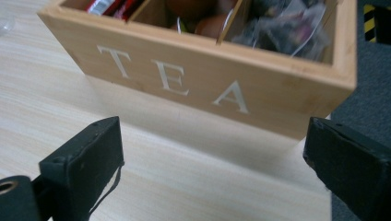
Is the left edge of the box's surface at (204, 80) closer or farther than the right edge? Farther
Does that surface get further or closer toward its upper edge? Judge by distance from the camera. Closer
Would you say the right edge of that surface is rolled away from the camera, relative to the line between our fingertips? Nope
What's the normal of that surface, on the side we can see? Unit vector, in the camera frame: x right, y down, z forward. (-0.37, 0.80, -0.47)
